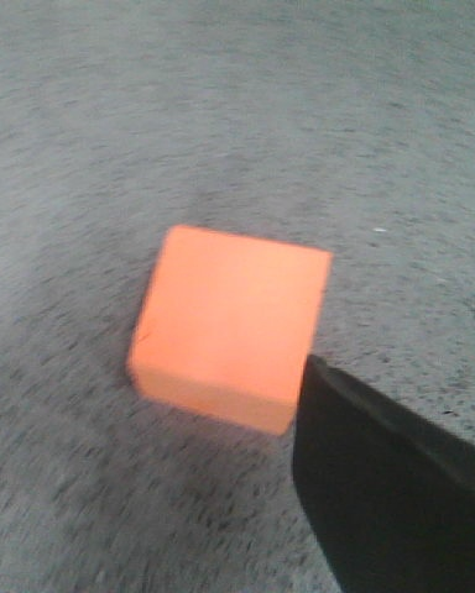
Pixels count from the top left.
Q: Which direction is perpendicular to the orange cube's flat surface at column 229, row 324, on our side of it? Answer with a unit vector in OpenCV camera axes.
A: (0.00, -0.39, -0.92)
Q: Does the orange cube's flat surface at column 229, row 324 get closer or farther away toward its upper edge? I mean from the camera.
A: Farther away.
